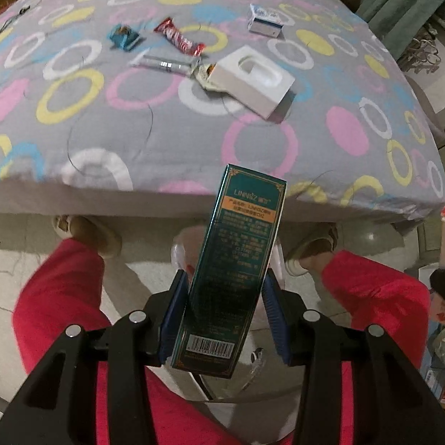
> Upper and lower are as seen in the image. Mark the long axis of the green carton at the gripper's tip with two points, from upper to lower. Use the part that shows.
(258, 171) and (200, 376)
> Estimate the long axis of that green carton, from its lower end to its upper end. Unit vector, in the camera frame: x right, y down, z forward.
(0.27, -0.96, 0.12)
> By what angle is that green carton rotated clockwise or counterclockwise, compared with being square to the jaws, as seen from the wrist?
Clockwise by 17°.
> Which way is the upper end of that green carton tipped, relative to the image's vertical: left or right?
Right.
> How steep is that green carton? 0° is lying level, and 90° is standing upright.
7°.
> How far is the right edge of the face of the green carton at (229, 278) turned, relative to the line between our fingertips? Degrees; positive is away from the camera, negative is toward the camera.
5
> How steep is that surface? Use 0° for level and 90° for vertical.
9°.
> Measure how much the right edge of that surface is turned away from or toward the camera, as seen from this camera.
Away by 8°.
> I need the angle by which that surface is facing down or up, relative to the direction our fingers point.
Up by 22°.
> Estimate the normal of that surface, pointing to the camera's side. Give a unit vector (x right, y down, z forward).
(0.10, -0.10, -0.99)
